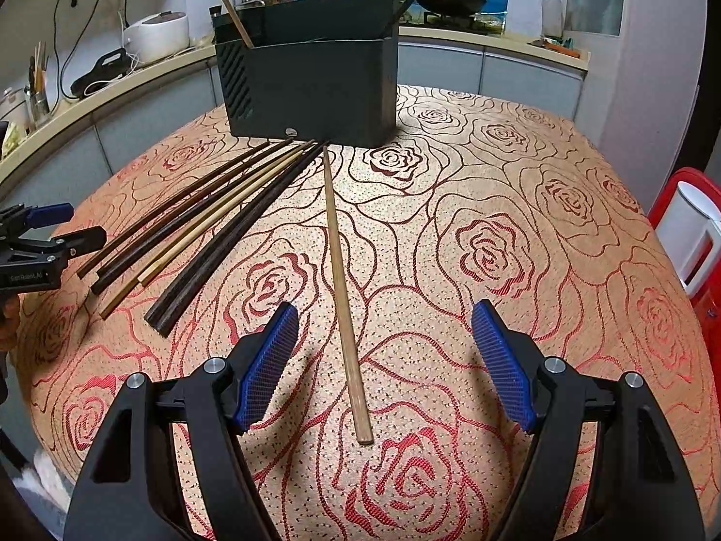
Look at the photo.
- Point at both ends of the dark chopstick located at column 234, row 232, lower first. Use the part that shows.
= column 154, row 329 and column 324, row 143
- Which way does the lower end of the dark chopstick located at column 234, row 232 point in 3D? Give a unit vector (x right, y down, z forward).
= [-0.34, 0.71, -0.62]
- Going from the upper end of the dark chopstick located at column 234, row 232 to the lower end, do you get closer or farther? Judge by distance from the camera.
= Closer
